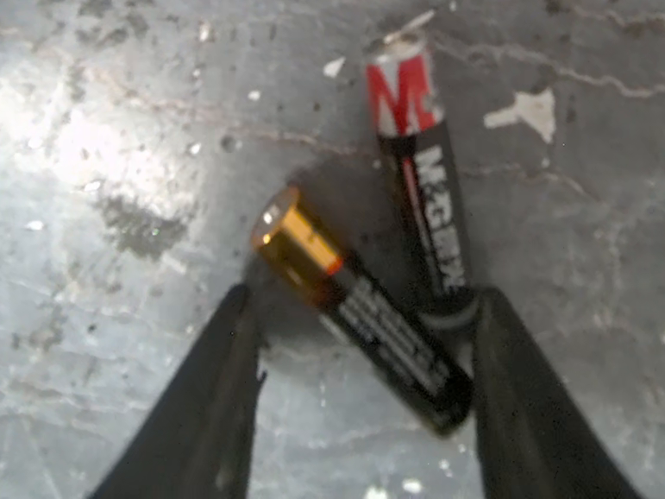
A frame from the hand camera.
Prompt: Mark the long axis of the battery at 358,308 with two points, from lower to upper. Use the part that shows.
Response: 465,418 and 263,211

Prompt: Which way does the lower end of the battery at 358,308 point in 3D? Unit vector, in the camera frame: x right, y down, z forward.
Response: x=0.70, y=0.63, z=0.33

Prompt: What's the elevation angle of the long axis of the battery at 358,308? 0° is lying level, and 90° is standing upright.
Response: 3°

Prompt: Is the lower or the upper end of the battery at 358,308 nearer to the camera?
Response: the upper end

